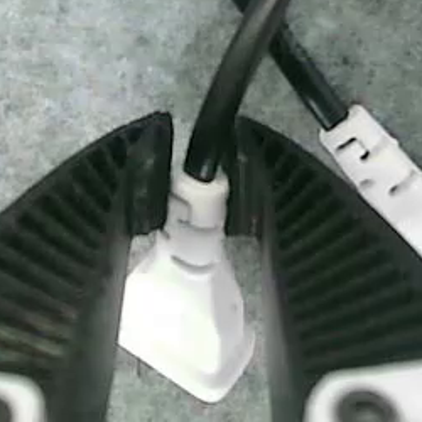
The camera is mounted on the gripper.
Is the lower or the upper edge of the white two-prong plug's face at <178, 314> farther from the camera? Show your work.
Normal (right, down, forward): (-0.17, 0.47, -0.87)
Result: The lower edge.
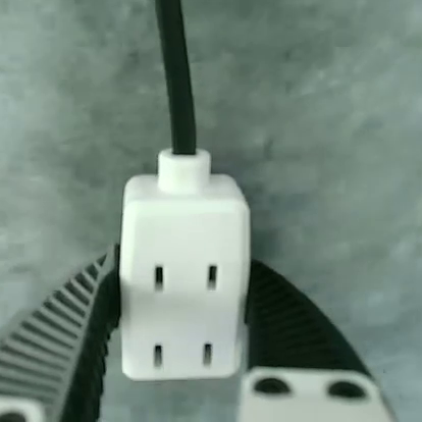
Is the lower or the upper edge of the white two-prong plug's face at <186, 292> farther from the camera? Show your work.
Normal (right, down, forward): (0.10, 0.38, -0.92)
Result: The lower edge.
